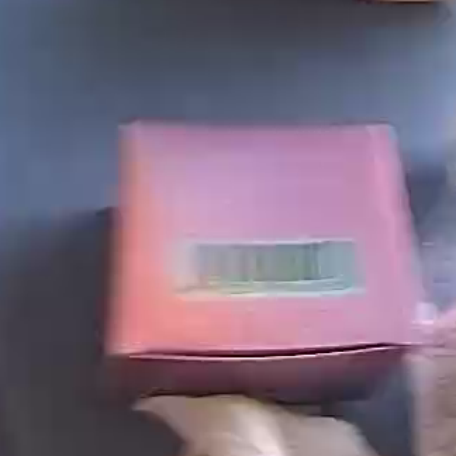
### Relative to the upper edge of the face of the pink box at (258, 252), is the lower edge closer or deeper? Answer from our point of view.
closer

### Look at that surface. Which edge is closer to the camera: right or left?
left

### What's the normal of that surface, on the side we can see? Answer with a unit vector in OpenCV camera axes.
[0.15, -0.47, -0.87]

